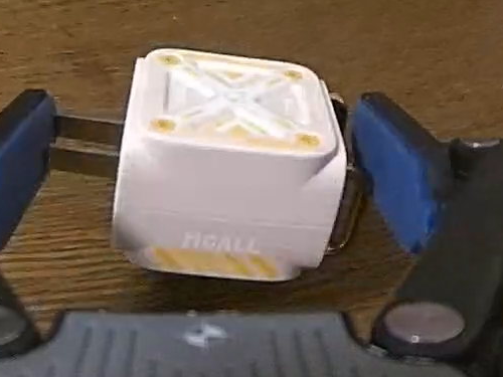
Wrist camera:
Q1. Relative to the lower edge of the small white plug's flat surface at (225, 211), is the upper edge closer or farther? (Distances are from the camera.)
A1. Closer.

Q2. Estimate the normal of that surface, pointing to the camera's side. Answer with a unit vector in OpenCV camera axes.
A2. (0.00, 0.45, -0.89)

